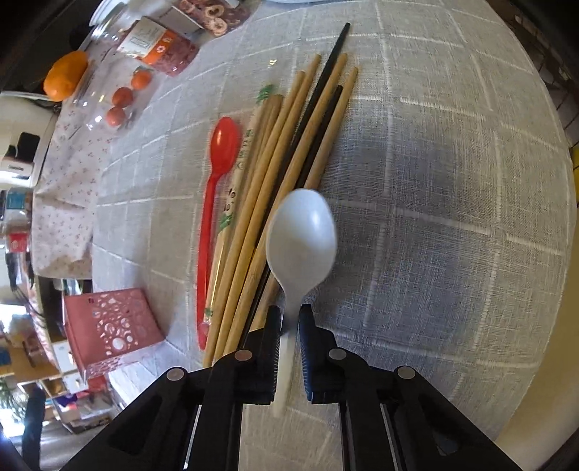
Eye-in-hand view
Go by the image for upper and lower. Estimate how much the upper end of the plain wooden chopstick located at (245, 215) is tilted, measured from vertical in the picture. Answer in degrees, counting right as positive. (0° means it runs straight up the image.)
18
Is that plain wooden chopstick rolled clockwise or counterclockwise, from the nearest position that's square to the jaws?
clockwise
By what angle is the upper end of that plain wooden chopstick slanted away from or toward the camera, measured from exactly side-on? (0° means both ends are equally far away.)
toward the camera by 4 degrees
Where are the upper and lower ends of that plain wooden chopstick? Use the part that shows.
(302, 71) and (206, 367)
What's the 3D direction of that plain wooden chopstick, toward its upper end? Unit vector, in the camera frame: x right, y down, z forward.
[0.32, -0.95, -0.06]
